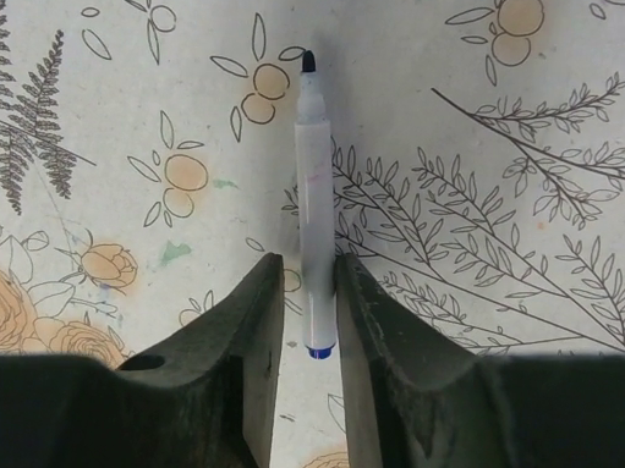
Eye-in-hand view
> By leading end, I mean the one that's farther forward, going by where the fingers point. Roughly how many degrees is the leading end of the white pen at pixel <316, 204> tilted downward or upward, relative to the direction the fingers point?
60 deg upward.
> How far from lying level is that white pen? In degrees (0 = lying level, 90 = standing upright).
2 deg.
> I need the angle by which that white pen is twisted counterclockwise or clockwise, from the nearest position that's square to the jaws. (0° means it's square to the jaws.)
2 deg counterclockwise.
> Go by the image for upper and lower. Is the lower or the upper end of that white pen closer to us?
The upper end.
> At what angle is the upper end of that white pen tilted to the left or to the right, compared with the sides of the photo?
2 deg to the left.
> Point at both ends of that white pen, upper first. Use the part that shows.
<309, 51> and <322, 358>
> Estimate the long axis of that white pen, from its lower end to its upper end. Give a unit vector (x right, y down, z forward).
(-0.04, -0.91, -0.41)
